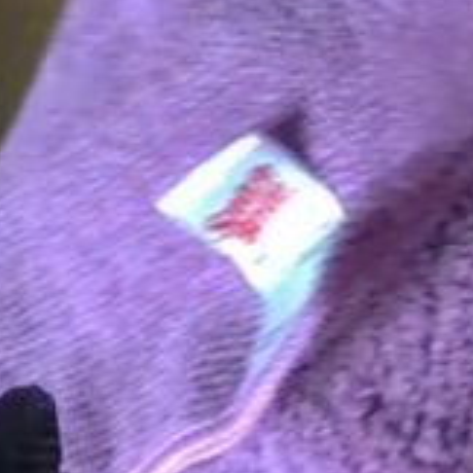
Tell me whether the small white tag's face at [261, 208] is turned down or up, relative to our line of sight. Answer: down
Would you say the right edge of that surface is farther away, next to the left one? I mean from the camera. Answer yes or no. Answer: no
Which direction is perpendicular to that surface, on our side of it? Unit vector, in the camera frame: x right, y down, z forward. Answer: [-0.66, 0.16, -0.74]
